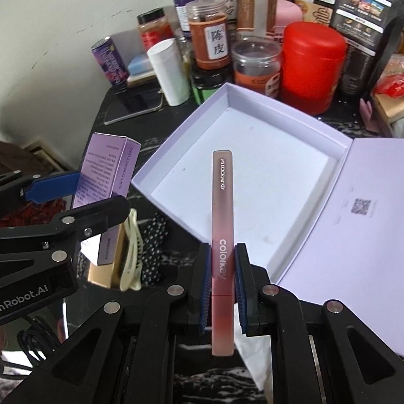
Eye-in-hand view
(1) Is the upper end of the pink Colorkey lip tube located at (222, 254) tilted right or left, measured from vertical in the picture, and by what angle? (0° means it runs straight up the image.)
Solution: 0 degrees
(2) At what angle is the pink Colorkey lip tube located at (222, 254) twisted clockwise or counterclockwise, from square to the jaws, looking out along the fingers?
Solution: Counterclockwise by 1 degree
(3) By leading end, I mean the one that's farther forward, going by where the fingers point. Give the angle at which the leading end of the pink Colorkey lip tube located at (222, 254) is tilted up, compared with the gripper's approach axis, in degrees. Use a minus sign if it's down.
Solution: 57
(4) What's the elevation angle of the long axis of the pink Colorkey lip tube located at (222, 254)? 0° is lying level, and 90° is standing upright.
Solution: 5 degrees
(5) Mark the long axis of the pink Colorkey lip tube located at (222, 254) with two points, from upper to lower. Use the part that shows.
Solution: (222, 150) and (223, 356)
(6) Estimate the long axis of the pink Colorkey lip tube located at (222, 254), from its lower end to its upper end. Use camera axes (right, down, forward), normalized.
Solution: x=0.02, y=-0.96, z=0.27
